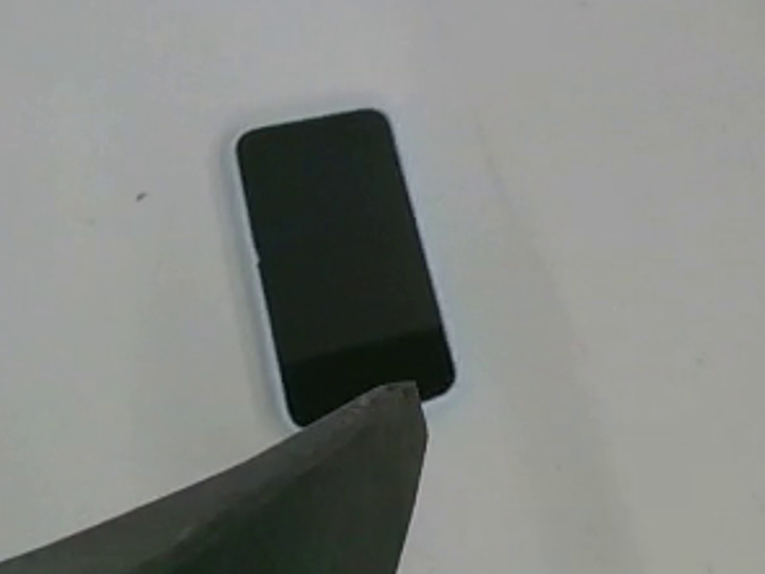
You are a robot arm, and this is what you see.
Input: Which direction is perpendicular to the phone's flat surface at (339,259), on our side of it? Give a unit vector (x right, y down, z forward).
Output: [-0.08, -0.36, -0.93]
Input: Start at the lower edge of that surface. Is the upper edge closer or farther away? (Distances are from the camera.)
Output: Farther away.
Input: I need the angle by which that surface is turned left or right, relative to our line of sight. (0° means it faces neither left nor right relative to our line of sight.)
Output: 7° left.
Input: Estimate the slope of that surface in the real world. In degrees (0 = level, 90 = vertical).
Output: 0°.
